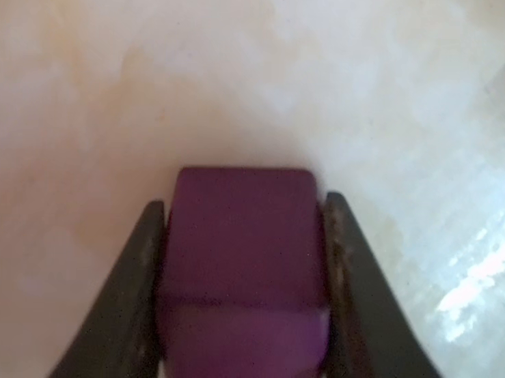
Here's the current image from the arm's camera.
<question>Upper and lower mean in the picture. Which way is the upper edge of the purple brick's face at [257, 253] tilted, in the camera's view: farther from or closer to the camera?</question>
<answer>Farther.</answer>
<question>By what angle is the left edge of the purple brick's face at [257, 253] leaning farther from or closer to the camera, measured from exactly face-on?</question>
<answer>1° farther.</answer>
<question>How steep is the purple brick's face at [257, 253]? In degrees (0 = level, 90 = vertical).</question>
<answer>61°.</answer>
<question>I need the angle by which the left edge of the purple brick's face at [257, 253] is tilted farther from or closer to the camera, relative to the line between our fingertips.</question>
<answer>3° farther.</answer>
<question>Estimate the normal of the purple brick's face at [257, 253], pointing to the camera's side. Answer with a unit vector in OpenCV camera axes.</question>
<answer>x=-0.02, y=-0.61, z=-0.80</answer>
